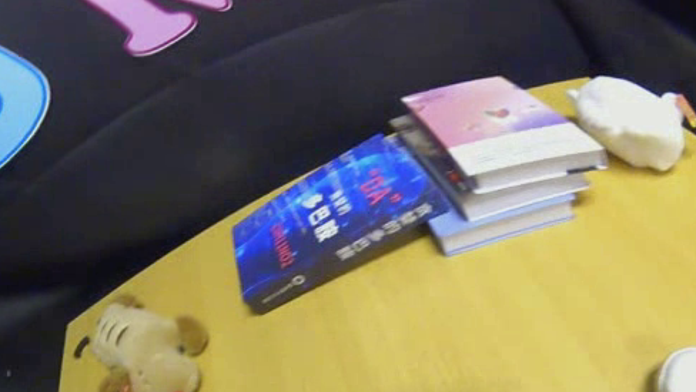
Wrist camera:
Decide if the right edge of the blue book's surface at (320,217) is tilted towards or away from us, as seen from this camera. Towards
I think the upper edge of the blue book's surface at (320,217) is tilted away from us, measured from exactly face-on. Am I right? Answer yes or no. Yes
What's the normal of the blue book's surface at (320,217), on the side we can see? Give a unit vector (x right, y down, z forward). x=-0.54, y=-0.65, z=-0.54
